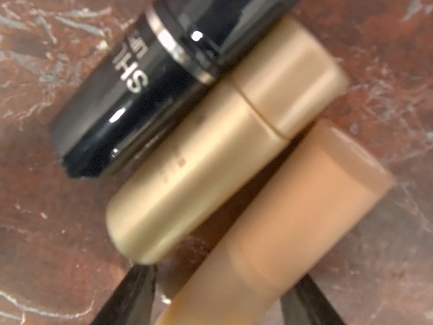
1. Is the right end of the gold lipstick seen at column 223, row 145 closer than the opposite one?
Yes
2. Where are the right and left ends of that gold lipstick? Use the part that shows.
column 323, row 48 and column 117, row 249
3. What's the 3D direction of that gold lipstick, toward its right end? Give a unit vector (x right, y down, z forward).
(0.69, -0.61, -0.39)
